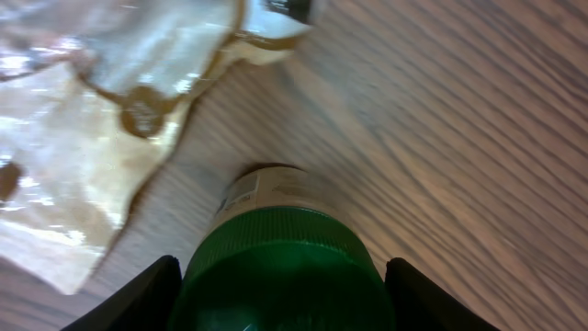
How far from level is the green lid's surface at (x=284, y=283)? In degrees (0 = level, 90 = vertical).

2°

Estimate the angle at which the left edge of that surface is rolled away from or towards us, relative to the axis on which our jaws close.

5° towards

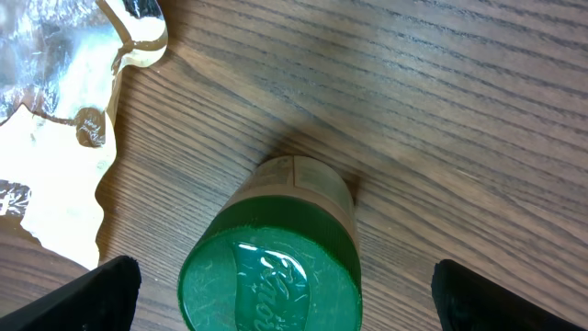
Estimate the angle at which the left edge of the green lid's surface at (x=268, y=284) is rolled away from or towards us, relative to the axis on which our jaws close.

8° away

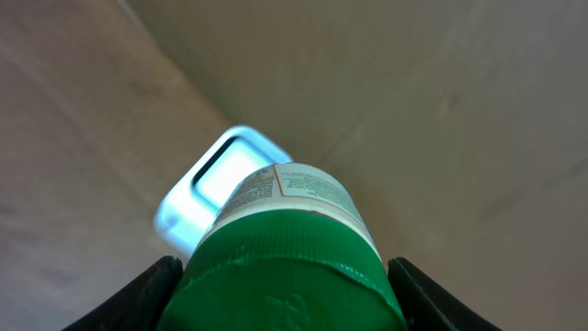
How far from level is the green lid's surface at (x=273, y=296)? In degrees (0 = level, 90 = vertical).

45°

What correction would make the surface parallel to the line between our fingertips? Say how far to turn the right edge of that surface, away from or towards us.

0°

